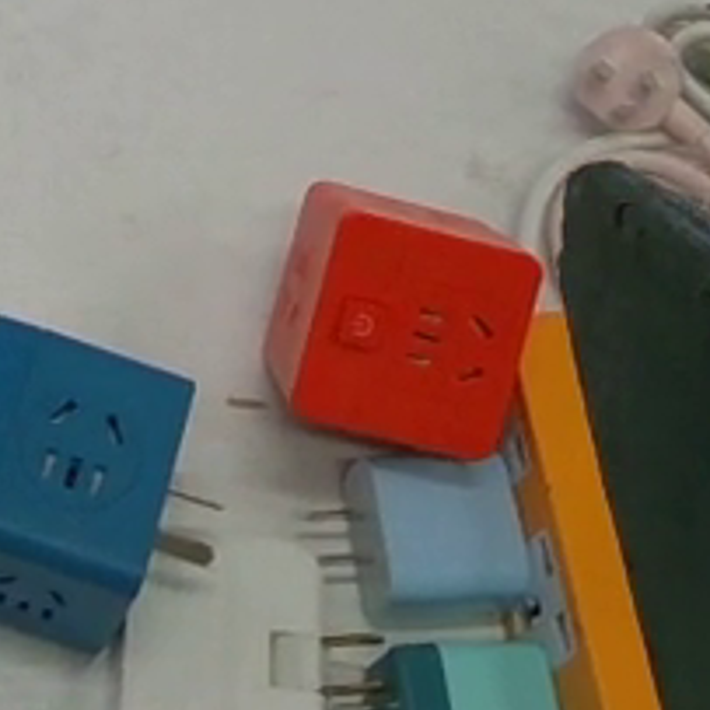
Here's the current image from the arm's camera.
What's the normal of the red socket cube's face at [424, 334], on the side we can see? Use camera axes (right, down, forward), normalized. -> [0.21, 0.25, -0.95]
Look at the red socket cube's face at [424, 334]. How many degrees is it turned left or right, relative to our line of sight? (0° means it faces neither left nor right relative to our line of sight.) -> 15 deg right
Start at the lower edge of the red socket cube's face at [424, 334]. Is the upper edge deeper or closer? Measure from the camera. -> closer
